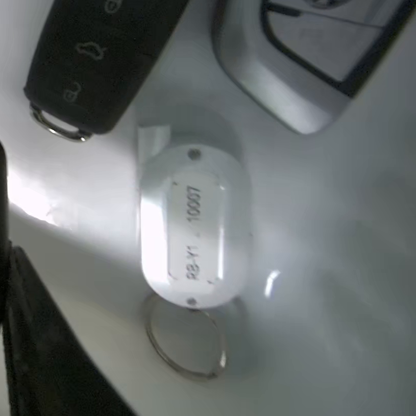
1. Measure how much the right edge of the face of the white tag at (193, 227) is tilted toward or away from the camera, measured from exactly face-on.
2° away
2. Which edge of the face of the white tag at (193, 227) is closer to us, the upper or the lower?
Upper
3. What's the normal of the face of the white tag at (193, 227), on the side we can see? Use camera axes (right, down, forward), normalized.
[0.07, 0.38, -0.92]
